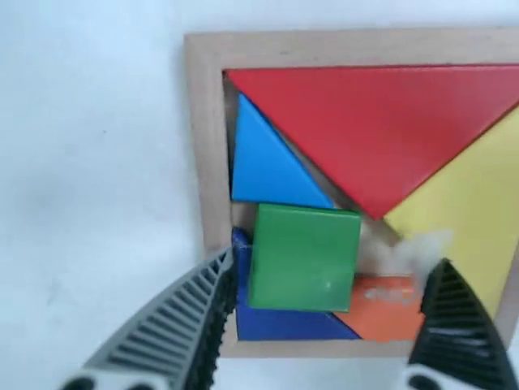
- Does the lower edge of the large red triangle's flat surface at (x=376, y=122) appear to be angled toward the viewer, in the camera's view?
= No
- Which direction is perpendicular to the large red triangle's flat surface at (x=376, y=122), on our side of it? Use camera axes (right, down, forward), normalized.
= [-0.01, 0.37, -0.93]
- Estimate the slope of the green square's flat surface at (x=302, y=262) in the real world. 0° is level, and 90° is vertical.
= 13 deg
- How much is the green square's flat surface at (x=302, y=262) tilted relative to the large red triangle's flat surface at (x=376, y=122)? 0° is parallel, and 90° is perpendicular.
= 12 deg
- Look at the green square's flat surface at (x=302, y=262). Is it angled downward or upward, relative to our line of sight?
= Down
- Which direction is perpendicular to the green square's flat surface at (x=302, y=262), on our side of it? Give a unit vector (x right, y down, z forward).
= [0.03, 0.17, -0.99]
